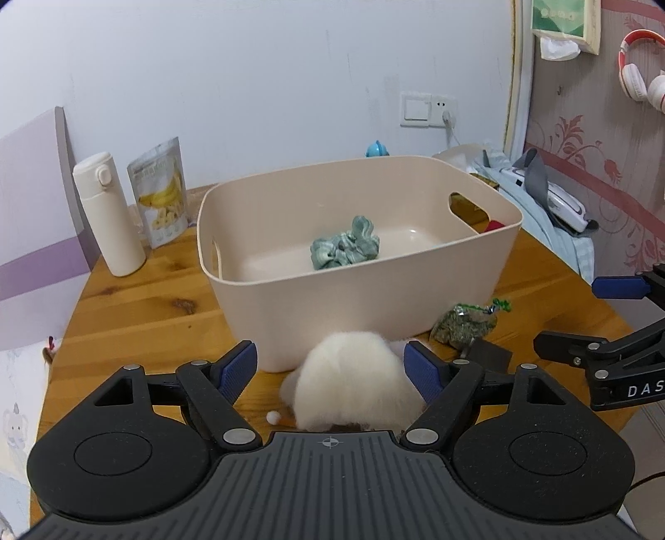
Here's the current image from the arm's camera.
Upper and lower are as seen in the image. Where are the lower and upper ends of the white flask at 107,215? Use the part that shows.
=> 131,273 and 89,157
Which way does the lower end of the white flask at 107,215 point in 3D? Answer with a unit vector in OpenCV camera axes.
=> x=-0.02, y=0.77, z=0.64
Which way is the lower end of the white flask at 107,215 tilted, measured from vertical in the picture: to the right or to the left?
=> To the right.
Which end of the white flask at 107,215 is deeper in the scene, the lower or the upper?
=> The lower end.
